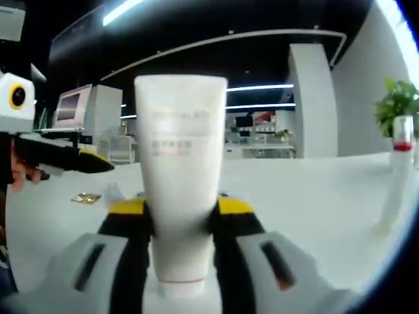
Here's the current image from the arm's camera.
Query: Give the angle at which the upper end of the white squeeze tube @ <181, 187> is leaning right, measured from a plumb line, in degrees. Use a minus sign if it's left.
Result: -1
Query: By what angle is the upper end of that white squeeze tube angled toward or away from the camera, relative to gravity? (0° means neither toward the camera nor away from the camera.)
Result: 3° toward the camera
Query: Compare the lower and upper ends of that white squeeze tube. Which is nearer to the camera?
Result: the upper end
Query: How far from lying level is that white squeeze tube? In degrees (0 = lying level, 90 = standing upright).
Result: 87°
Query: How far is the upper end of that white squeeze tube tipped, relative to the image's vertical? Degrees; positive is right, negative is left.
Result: -1
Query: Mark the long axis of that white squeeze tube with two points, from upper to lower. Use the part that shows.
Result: <180, 74> and <182, 296>
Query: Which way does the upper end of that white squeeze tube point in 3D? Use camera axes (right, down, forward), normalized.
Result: x=0.01, y=-0.98, z=-0.19
